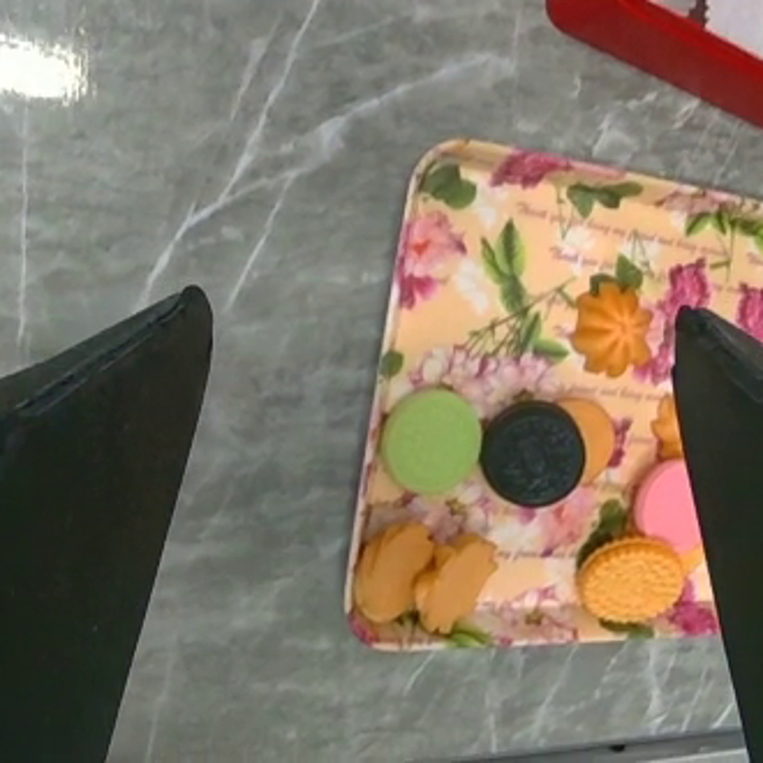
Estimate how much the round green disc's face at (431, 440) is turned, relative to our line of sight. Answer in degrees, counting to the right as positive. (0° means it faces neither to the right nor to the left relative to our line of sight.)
21

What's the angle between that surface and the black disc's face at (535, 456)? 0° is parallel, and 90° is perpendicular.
13°

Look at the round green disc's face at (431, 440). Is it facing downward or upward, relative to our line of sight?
downward

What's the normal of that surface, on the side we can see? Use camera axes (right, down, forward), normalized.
x=0.29, y=0.17, z=-0.94

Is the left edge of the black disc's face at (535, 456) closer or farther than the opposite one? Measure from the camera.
closer

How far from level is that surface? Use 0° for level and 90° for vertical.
15°

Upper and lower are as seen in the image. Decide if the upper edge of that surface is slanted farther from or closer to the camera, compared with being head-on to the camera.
closer to the camera

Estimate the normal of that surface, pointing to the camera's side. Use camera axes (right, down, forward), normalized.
x=0.08, y=0.23, z=-0.97

